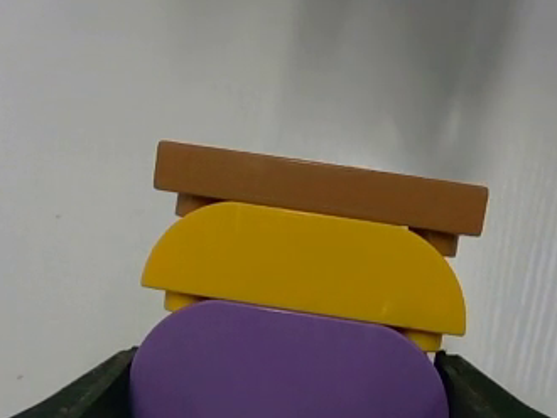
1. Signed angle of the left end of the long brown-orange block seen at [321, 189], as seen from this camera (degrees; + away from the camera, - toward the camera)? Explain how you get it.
Ends: left [156, 164]; right [484, 214]
Axis, right to left (right, down, forward): (-0.98, -0.15, 0.15)
Result: 6
